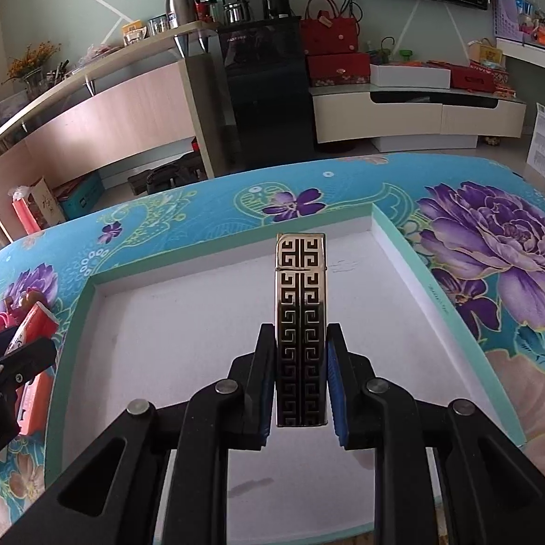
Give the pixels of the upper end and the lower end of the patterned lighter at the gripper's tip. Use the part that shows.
(296, 233) and (304, 426)

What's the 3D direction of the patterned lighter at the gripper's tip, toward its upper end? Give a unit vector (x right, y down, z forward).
x=-0.02, y=-0.98, z=0.22

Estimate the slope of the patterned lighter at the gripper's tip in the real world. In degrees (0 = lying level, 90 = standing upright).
30 degrees

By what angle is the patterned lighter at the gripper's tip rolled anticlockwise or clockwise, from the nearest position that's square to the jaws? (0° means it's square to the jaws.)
Anticlockwise by 3 degrees

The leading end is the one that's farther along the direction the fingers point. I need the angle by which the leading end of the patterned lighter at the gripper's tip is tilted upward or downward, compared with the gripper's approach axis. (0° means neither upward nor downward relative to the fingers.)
Up by 60 degrees

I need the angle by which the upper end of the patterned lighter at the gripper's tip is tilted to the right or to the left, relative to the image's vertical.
Left by 2 degrees

